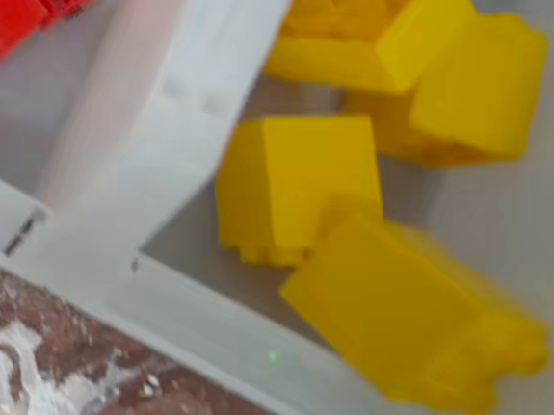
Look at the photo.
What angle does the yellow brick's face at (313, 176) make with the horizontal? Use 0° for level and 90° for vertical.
2°

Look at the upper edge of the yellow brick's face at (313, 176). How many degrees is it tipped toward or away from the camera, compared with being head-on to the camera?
away from the camera by 3°

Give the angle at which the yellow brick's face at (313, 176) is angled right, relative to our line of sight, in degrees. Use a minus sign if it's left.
33

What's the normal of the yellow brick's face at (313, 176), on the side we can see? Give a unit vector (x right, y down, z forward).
(0.51, -0.01, -0.86)

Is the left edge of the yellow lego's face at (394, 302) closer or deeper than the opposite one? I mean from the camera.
deeper

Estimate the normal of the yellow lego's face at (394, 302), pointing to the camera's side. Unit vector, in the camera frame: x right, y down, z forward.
(-0.50, -0.20, -0.84)

